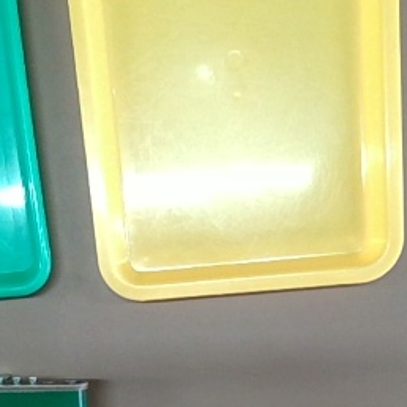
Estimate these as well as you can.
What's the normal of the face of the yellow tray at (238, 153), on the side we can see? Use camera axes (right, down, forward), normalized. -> x=0.00, y=-0.08, z=-1.00
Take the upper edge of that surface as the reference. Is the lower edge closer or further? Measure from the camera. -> closer
